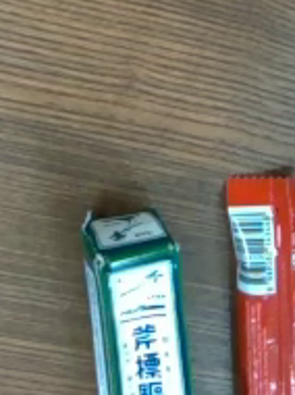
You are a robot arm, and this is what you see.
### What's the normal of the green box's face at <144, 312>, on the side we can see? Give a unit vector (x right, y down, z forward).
(0.23, 0.40, -0.89)

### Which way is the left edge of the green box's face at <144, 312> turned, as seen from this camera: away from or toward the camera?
Toward

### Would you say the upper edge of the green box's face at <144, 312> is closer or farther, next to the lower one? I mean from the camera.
Closer

